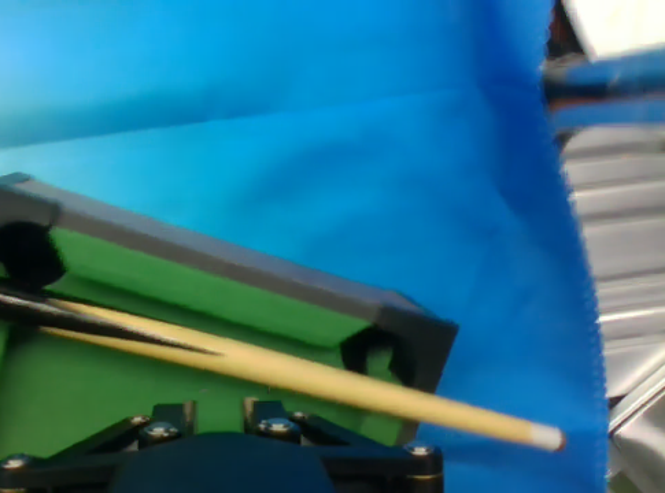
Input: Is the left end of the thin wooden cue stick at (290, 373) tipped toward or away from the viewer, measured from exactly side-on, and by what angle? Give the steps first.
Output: Ends: left (46, 311); right (565, 444)
Axis, right to left (right, down, forward): (-0.92, -0.27, -0.28)
Result: toward by 18°
